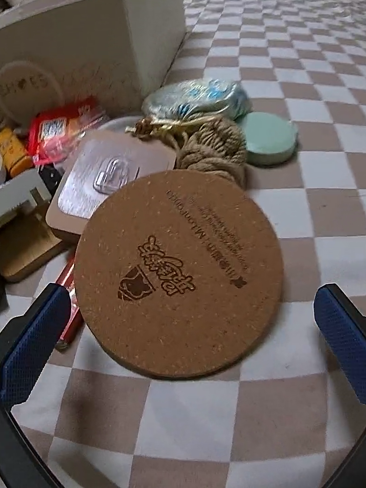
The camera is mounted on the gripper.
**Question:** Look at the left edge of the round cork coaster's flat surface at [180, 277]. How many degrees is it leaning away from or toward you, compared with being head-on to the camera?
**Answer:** Away by 7°

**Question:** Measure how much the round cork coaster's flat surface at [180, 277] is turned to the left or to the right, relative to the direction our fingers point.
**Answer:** Left by 5°

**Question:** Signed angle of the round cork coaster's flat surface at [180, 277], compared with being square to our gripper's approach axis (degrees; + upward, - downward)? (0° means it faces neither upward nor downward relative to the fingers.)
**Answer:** 35

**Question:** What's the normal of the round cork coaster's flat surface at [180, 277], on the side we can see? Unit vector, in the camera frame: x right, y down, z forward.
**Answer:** (-0.11, -0.22, -0.97)

